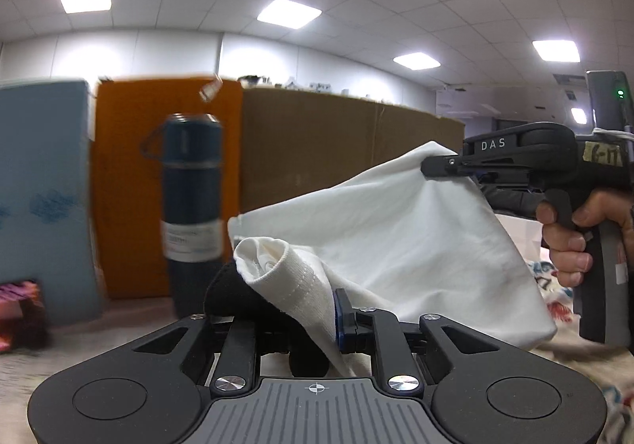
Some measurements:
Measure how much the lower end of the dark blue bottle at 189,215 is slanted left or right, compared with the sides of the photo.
0°.
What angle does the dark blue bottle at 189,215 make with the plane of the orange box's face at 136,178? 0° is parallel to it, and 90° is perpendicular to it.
1°.
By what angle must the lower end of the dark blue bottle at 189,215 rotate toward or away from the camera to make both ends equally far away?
Turn it 12° toward the camera.
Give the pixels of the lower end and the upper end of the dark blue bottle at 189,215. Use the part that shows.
194,317 and 195,113
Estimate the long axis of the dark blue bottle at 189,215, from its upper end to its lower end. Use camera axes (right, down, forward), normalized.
(-0.09, 0.98, 0.19)
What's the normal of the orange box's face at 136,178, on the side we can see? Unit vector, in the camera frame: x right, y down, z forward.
(0.34, 0.19, -0.92)
